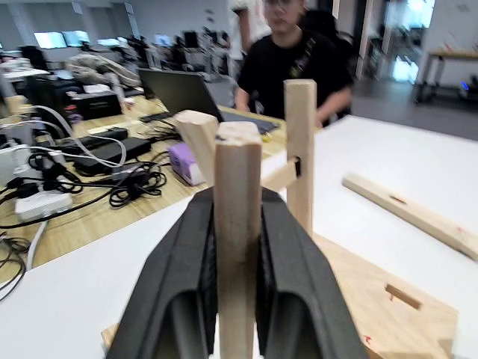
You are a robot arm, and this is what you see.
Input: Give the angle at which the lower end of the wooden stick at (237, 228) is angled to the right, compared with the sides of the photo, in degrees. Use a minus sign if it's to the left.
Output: -1
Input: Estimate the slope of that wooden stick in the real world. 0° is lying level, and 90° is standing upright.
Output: 76°
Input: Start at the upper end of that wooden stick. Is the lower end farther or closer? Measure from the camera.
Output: farther
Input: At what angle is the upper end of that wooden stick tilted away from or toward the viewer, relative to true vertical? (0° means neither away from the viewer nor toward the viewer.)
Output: away from the viewer by 13°
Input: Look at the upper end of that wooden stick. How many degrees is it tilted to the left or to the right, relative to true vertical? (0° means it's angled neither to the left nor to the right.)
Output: to the right by 4°
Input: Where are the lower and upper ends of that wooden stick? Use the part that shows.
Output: (234, 358) and (239, 122)
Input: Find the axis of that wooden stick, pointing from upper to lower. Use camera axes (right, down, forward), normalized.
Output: (-0.02, 0.96, 0.29)
